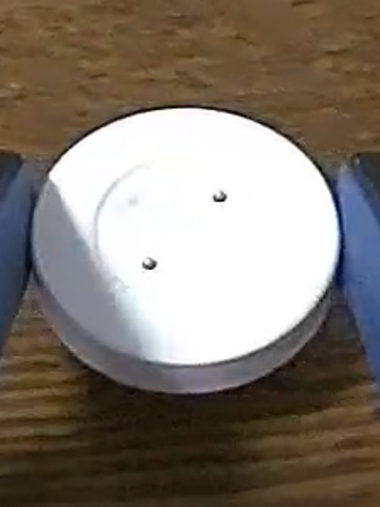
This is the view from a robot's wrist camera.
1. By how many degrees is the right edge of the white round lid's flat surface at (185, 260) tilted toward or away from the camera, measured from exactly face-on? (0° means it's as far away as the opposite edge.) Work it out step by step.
Normal (right, down, forward): [0.01, -0.48, -0.88]
Result: 1° away from the camera
